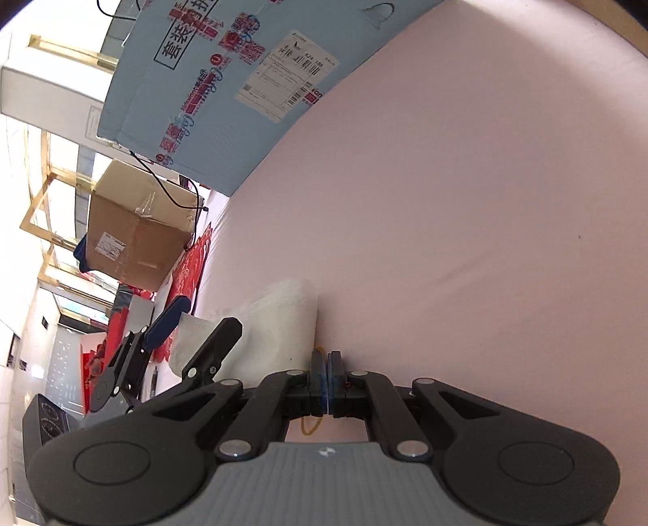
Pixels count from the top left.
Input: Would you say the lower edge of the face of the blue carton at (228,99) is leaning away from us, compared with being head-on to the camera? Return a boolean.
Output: true
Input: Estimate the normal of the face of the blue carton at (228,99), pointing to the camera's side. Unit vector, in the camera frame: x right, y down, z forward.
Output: (-0.02, 0.82, -0.57)
